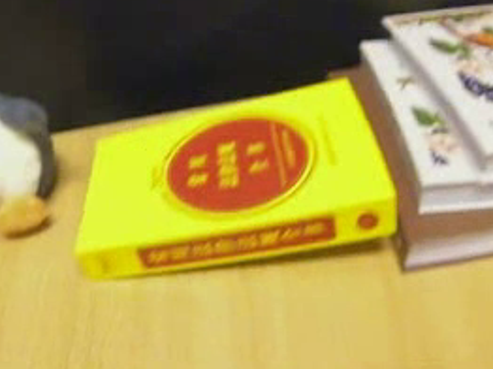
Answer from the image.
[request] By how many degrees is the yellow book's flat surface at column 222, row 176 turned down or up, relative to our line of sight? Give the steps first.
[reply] Normal (right, down, forward): (-0.21, -0.73, -0.65)
Result: 49° up
